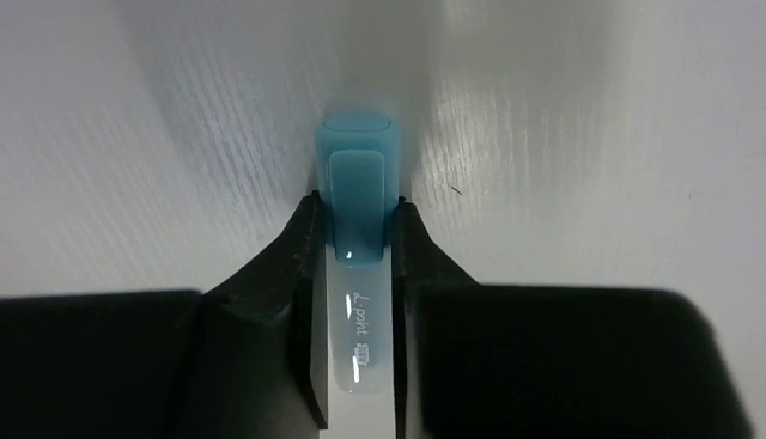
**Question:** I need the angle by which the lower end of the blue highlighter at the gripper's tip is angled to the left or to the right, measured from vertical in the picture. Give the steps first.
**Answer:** Ends: lower <359, 392>; upper <356, 114>
Result: 1° to the right

